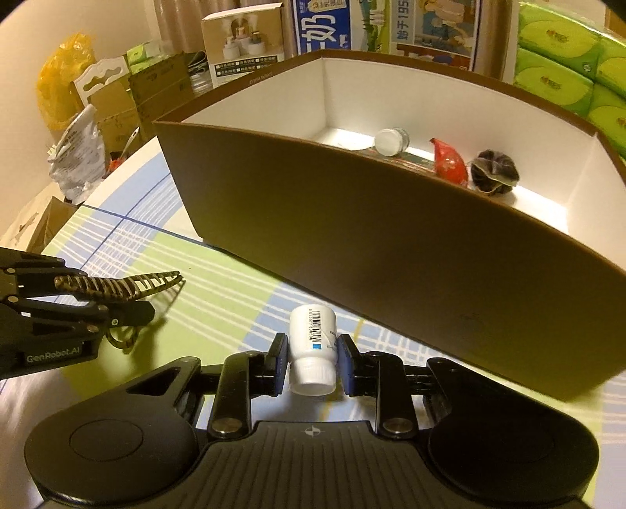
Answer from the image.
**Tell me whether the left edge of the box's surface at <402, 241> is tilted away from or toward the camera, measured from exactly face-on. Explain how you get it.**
Normal (right, down, forward): [-0.51, 0.67, -0.53]
Result: Away

